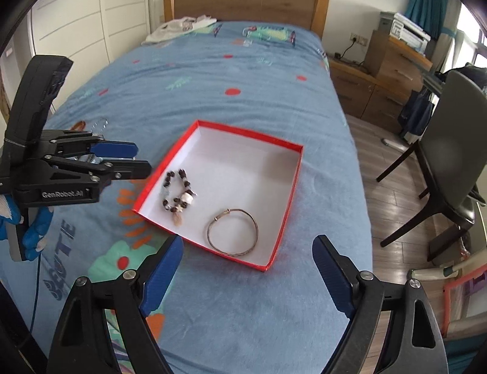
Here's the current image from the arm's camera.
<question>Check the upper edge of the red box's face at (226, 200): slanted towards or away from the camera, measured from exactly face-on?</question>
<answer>away from the camera</answer>
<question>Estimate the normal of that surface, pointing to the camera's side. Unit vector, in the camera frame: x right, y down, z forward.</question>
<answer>(0.01, -0.55, -0.83)</answer>
